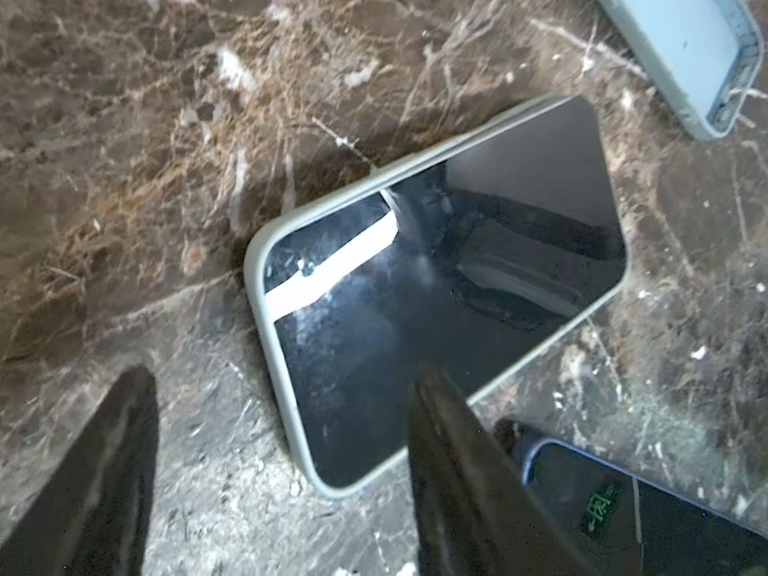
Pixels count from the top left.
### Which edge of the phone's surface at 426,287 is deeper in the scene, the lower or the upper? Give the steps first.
Normal (right, down, forward): x=0.57, y=0.15, z=-0.81
Result: Lower

